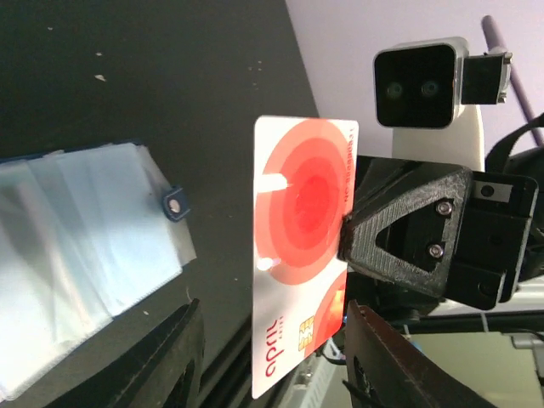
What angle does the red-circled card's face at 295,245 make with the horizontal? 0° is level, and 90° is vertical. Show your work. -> Normal (right, down, forward): [0.74, 0.17, -0.65]
Up: [0.87, -0.21, -0.45]
Result: 26°
